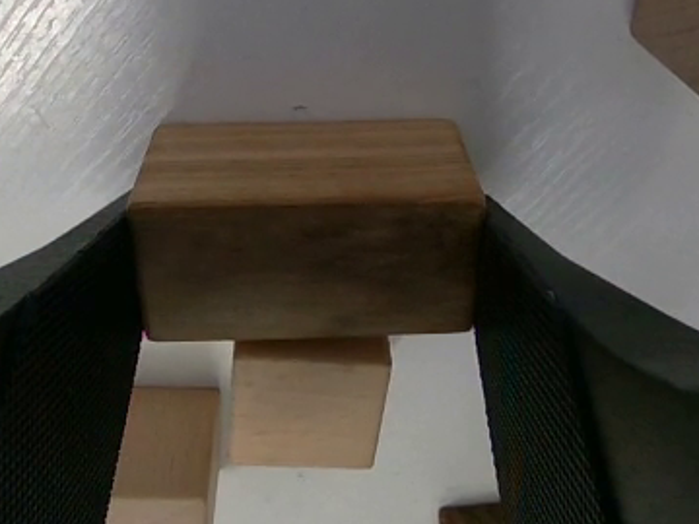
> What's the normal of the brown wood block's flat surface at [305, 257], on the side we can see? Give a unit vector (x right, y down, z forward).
[0.04, 0.60, -0.80]
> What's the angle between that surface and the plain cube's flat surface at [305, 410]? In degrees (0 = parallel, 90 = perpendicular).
1°
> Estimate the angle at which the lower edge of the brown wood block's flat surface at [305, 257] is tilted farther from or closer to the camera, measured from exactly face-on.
farther from the camera by 37°
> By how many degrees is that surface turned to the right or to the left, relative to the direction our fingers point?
to the right by 3°
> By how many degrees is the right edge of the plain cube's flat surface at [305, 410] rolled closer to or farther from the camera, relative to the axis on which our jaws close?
farther from the camera by 2°
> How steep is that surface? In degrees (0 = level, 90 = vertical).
1°
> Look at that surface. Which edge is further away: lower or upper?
the lower edge
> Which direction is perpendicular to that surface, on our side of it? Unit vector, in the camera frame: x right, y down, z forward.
[0.04, 0.61, -0.79]
